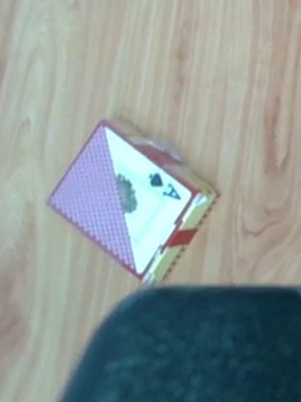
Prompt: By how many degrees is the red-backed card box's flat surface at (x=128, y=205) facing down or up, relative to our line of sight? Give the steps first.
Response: Normal (right, down, forward): x=-0.65, y=-0.01, z=-0.76
Result: up by 1°

